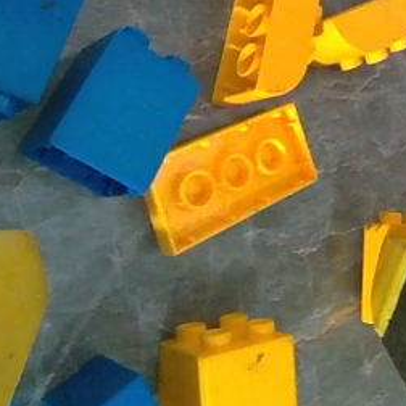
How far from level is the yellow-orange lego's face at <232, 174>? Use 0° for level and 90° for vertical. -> 1 degree
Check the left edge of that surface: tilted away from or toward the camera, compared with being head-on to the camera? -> toward the camera
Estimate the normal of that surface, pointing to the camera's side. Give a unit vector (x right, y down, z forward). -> (0.48, 0.02, -0.88)
